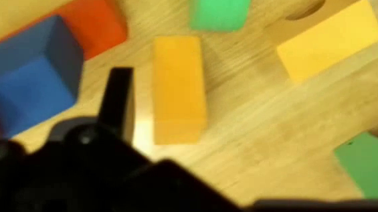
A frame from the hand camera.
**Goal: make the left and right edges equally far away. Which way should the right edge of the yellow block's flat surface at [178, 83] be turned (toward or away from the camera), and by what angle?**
Turn it 1 deg toward the camera

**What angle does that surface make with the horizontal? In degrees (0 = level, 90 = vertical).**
46 deg

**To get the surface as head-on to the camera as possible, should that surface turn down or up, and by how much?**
Turn it 19 deg down

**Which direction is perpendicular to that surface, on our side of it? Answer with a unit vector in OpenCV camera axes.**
x=0.04, y=-0.29, z=-0.96

